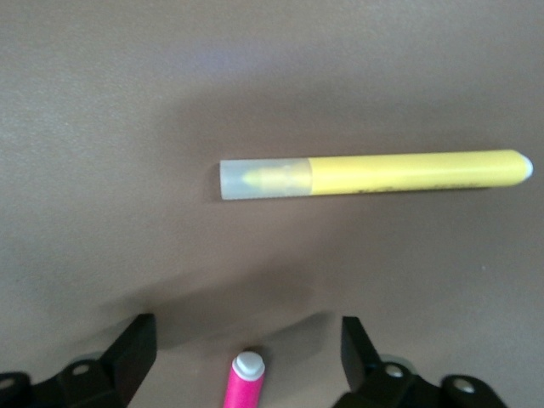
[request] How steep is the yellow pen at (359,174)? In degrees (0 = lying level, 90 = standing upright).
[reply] 1 degree
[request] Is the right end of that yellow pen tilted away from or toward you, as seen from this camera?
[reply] away
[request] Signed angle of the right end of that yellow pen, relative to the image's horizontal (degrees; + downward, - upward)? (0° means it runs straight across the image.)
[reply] -3
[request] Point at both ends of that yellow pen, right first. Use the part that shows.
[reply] (532,165) and (220,182)
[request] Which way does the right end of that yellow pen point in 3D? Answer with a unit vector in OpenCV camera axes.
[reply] (0.99, -0.06, 0.10)
